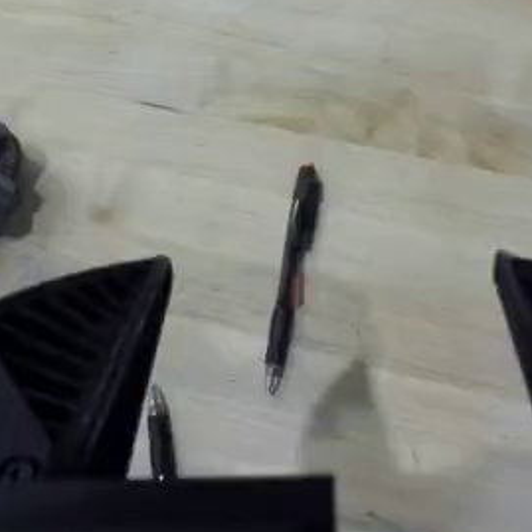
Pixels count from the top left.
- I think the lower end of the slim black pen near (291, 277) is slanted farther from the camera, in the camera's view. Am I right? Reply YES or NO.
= NO
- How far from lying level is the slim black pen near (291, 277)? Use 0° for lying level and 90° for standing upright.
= 0 deg
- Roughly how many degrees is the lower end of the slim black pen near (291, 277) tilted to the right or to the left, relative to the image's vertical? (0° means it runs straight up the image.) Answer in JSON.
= {"direction": "left", "degrees": 11}
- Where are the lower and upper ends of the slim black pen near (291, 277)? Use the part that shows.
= (269, 394) and (313, 165)
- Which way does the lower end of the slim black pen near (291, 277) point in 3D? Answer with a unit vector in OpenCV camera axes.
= (-0.20, 0.96, -0.20)
